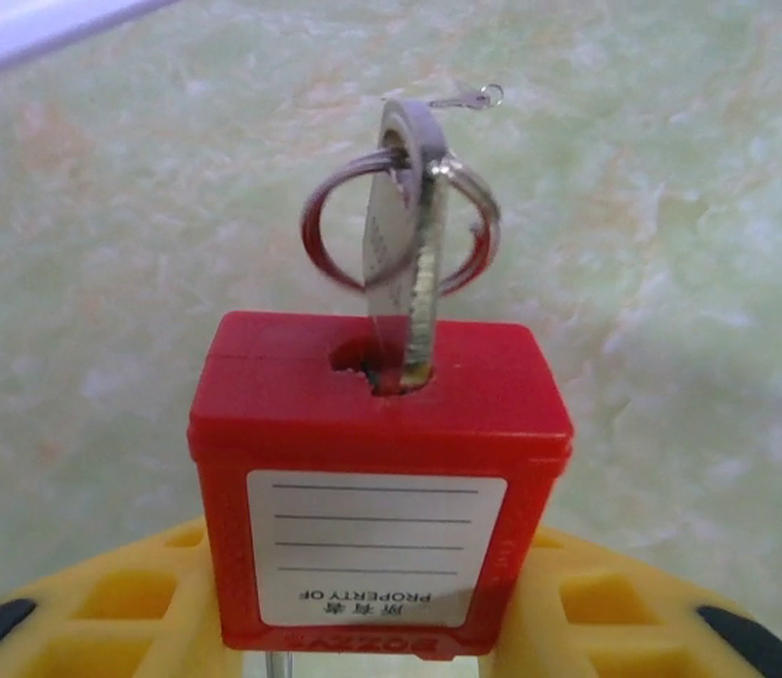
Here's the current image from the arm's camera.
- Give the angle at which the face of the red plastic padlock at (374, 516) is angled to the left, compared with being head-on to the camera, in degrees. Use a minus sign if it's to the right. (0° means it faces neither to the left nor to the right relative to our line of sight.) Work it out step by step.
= Normal (right, down, forward): x=0.04, y=0.51, z=-0.86
Result: -1
